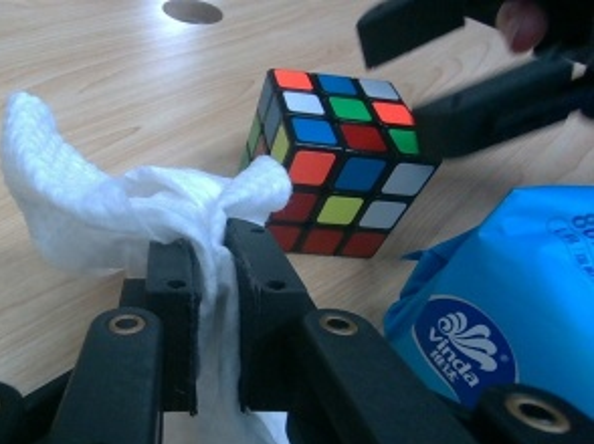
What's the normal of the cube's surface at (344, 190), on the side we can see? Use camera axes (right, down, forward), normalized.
x=0.20, y=0.71, z=-0.67
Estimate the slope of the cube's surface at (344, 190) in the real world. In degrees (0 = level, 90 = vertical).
89°
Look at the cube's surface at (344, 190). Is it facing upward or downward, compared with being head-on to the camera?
Down
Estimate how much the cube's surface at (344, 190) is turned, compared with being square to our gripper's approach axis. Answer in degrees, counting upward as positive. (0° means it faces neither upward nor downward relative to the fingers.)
-31
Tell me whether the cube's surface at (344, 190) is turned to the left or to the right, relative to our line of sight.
Right
